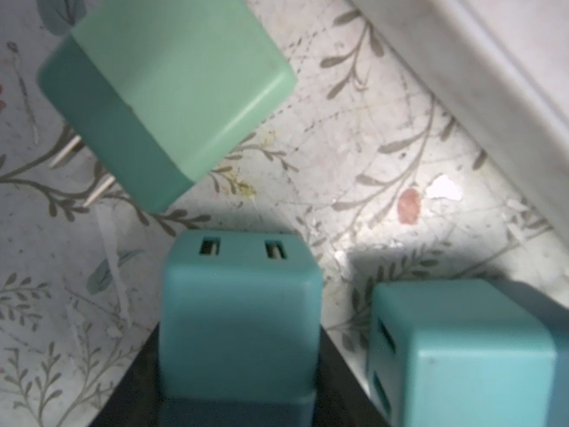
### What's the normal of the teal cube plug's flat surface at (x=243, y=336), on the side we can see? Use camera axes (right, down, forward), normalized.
[0.16, 0.23, -0.96]

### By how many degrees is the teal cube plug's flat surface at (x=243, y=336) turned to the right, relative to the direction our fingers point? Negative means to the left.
-1

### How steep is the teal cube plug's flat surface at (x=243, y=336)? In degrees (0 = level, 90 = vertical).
5°.

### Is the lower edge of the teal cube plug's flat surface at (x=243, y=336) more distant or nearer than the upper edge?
More distant.

